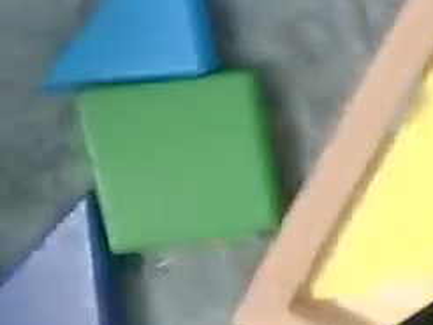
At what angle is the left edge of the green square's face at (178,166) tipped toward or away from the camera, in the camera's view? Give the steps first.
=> Normal (right, down, forward): (-0.27, 0.22, -0.94)
Result: away by 18°
